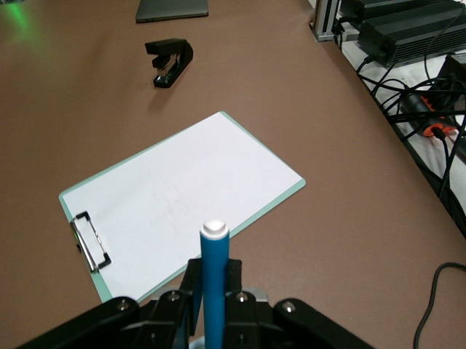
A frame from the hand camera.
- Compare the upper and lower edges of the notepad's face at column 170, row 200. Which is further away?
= upper
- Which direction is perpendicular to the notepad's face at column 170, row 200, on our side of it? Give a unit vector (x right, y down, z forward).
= (-0.05, -0.63, -0.77)
